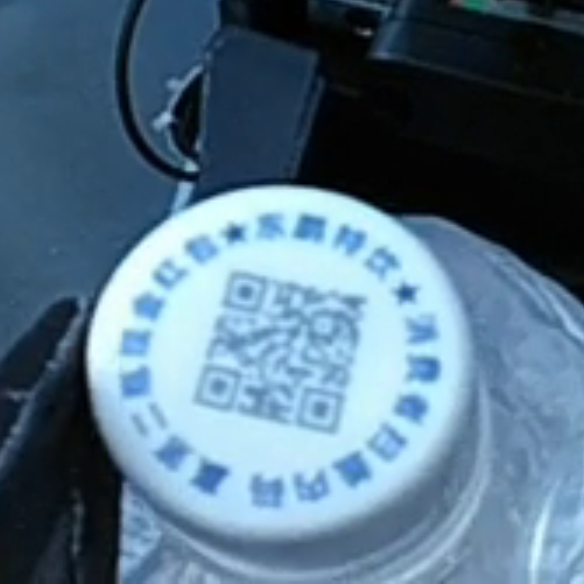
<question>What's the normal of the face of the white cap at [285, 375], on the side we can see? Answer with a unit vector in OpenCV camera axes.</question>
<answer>[-0.17, -0.22, -0.96]</answer>
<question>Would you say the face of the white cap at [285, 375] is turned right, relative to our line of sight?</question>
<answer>No.</answer>
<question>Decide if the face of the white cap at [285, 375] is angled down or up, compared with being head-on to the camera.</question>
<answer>Up.</answer>
